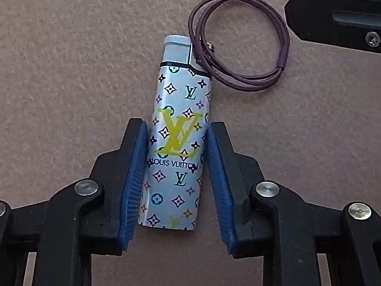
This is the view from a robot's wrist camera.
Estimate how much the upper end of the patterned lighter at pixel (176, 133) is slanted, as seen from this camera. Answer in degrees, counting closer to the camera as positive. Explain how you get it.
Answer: Ends: upper (182, 35); lower (170, 230)
Axis, lower to upper (right, down, forward): (0.05, -1.00, 0.06)
Result: -6
